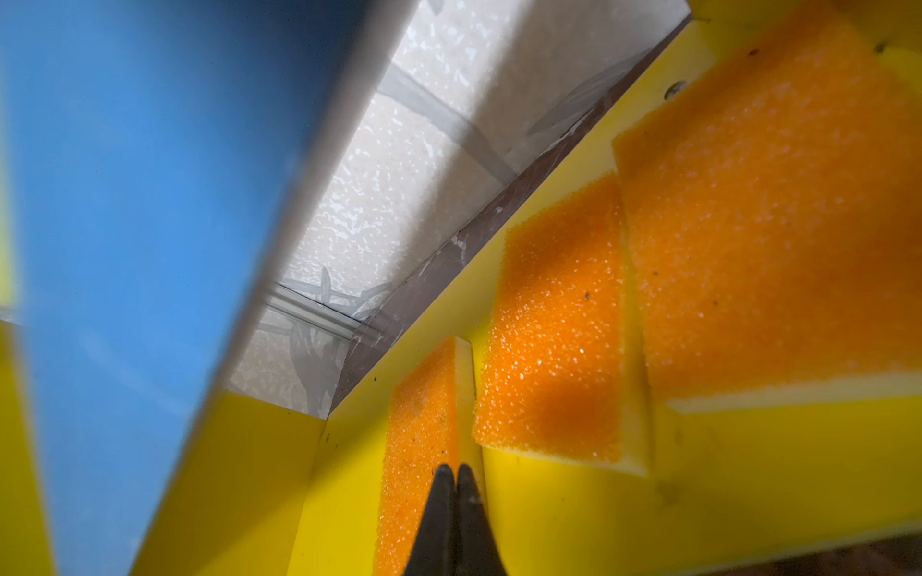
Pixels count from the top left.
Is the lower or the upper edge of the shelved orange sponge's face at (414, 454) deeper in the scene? the upper edge
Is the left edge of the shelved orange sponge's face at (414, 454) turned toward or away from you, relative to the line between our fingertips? away
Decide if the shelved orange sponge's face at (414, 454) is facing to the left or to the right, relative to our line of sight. left
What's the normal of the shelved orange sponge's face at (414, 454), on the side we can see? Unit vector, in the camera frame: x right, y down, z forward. x=-0.77, y=-0.43, z=-0.47
